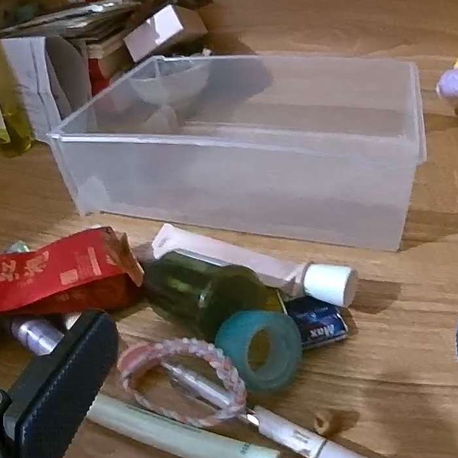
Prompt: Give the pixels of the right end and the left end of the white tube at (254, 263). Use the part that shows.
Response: (354, 294) and (156, 229)

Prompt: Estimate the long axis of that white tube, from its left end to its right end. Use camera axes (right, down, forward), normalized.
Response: (0.76, 0.22, -0.61)

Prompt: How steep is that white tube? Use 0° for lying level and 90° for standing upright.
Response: 6°

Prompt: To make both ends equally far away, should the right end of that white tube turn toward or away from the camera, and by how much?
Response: turn it 35° away from the camera

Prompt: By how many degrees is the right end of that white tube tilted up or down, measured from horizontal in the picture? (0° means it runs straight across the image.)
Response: 18° down

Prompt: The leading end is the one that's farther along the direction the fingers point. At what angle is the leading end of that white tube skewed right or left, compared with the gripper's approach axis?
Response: 57° left

